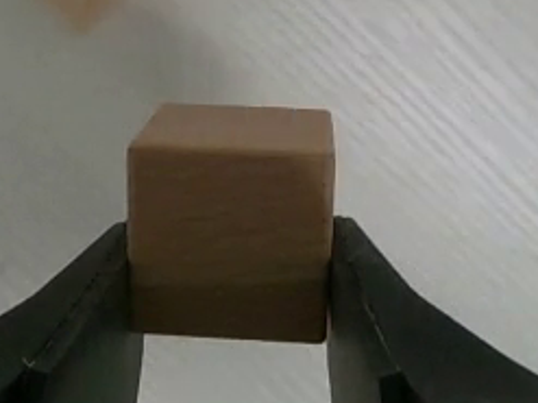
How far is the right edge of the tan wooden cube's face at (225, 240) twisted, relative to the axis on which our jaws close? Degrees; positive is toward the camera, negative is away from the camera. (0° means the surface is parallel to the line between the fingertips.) -1
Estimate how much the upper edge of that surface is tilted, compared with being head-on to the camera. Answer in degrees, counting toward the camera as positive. 18
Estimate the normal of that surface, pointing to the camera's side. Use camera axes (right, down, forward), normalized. (0.01, 0.27, -0.96)
